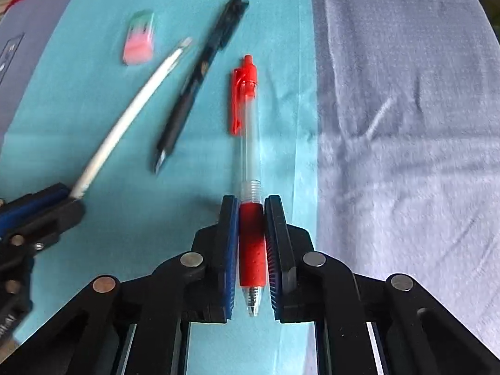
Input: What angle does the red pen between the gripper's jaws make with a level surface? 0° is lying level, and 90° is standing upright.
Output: 7 degrees
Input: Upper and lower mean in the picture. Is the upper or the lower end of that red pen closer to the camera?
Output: lower
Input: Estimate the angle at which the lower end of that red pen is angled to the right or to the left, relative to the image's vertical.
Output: 3 degrees right
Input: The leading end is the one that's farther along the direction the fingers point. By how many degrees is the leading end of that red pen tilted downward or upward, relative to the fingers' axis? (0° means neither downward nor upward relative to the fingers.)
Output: 44 degrees up
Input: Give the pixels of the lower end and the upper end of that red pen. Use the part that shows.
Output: (256, 315) and (243, 54)
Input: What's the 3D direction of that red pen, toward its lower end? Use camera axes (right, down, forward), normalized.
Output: [0.05, 0.94, -0.34]
